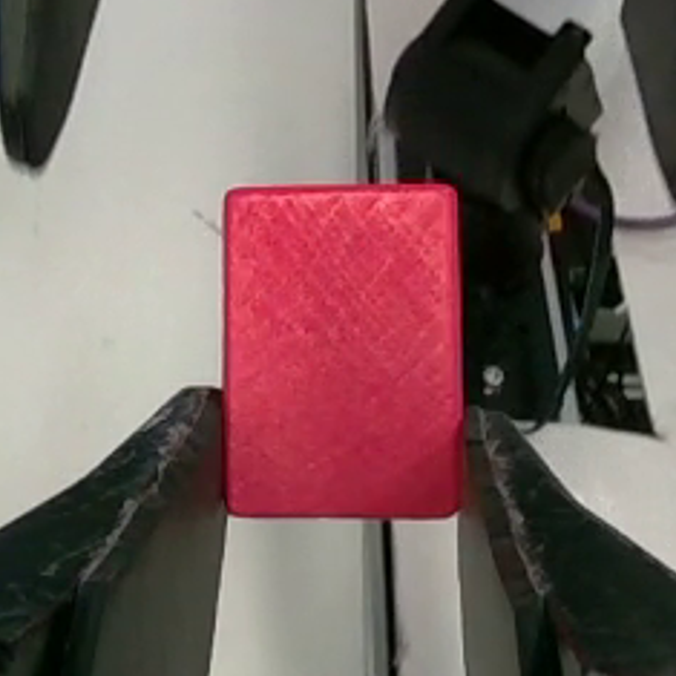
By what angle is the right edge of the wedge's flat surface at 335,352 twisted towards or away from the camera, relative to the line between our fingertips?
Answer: Towards the camera by 1°
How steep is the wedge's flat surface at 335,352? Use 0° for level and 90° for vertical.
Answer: 32°
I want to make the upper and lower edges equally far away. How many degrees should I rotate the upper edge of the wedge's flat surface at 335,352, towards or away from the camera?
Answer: Turn it towards the camera by 7°
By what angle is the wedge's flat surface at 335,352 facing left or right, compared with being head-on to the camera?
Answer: Left by 3°
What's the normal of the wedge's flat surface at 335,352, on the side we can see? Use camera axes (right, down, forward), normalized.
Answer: x=-0.06, y=-0.13, z=-0.99
